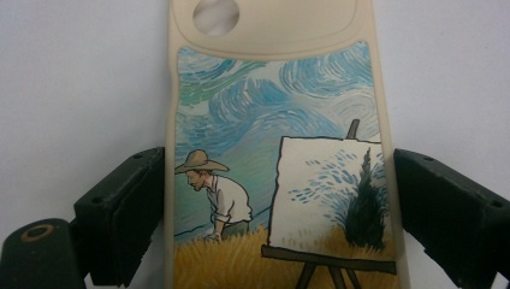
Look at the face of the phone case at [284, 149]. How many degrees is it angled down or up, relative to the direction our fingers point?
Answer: up by 30°
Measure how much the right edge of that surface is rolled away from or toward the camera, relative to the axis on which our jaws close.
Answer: away by 1°
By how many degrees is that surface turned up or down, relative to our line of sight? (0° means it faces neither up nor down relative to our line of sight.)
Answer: up by 11°
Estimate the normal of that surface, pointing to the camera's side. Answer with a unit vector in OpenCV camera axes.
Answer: (0.02, -0.22, -0.98)
